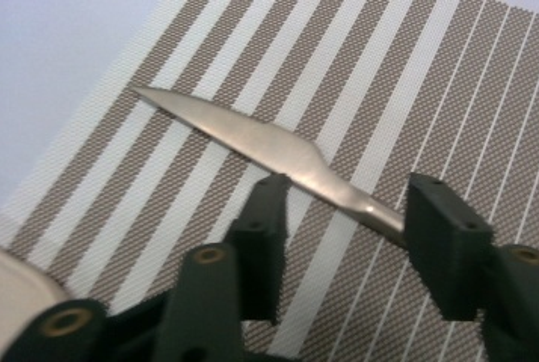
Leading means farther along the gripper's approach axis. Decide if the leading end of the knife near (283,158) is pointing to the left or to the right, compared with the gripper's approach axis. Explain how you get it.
Ends: left (140,76); right (413,232)
Axis, right to left (right, down, forward): [-0.82, -0.49, 0.28]
Fingers: [0.13, -0.31, 0.94]
Result: left
